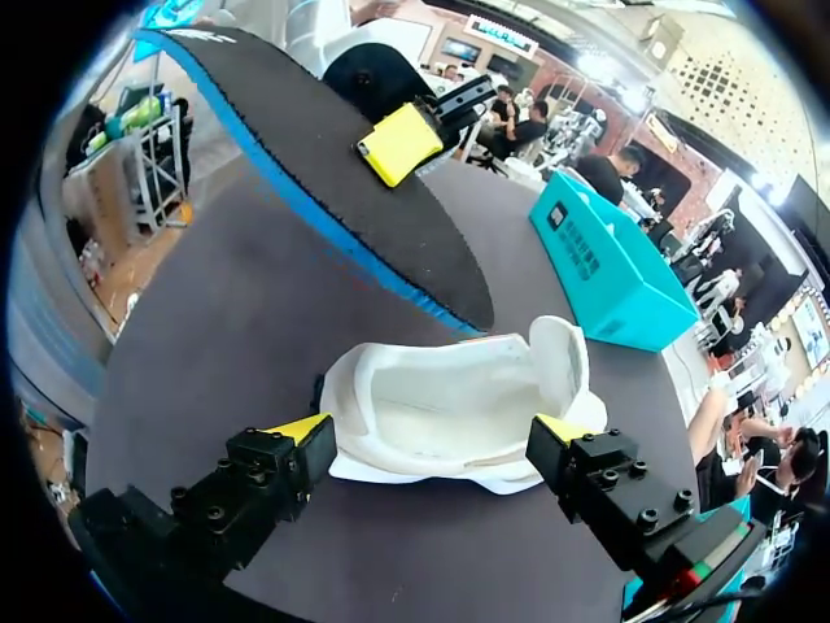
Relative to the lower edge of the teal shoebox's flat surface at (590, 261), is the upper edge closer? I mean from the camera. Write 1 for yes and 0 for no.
0

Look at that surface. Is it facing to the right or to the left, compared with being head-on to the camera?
Left.

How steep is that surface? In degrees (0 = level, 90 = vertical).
89 deg.

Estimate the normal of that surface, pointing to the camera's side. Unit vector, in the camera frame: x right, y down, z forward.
[-0.96, -0.18, -0.22]

